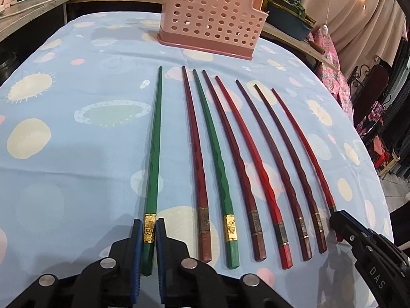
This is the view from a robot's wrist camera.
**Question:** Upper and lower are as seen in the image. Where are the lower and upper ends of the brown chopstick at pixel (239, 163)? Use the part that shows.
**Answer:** (261, 260) and (202, 70)

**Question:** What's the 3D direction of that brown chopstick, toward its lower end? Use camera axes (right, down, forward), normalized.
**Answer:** (0.18, 0.80, -0.57)

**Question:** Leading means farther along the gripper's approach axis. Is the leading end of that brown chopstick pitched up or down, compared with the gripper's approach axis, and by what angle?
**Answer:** up by 43°

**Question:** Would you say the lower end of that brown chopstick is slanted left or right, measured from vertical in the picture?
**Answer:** right

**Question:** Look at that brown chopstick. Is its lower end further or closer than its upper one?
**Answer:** closer

